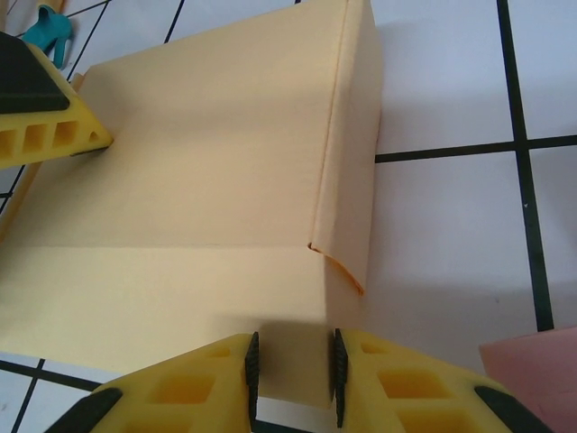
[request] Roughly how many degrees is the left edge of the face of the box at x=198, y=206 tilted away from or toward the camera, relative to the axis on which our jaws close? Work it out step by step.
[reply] Normal (right, down, forward): [-0.40, -0.36, -0.84]
Line between the fingertips: [1.00, -0.02, -0.01]
Result: away from the camera by 23°
